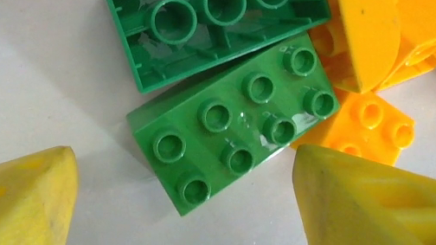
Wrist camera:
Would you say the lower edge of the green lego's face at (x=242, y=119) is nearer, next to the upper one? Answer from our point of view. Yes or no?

No.

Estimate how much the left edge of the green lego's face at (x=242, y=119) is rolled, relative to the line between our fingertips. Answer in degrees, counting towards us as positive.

14

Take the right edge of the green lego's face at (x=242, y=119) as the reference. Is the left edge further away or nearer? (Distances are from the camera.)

Nearer.

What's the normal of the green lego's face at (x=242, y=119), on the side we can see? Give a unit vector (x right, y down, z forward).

x=0.33, y=0.28, z=-0.90

